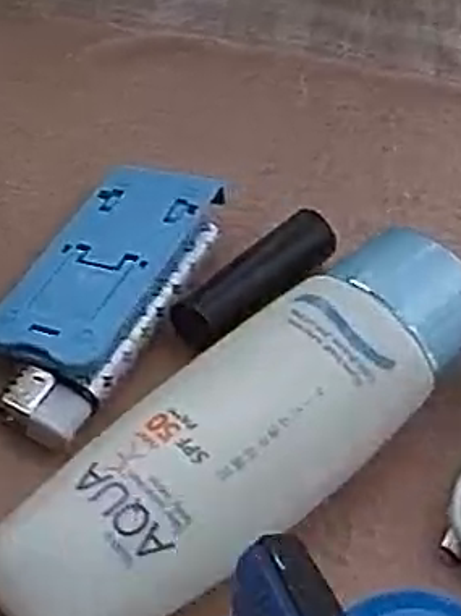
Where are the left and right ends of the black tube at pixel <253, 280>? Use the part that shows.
<177, 334> and <328, 224>

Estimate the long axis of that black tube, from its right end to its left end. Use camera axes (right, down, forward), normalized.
x=-0.71, y=0.52, z=-0.47

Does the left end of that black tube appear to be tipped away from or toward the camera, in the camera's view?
Toward the camera

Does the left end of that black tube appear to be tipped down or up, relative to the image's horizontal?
Down

